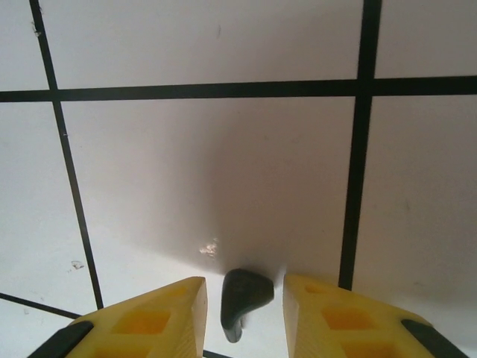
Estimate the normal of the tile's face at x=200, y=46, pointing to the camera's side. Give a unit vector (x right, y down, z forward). (-0.32, 0.29, -0.90)
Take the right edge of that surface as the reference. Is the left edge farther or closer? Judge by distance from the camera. Farther
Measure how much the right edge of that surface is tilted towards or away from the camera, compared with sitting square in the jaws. Towards the camera by 18 degrees
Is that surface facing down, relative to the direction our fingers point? No
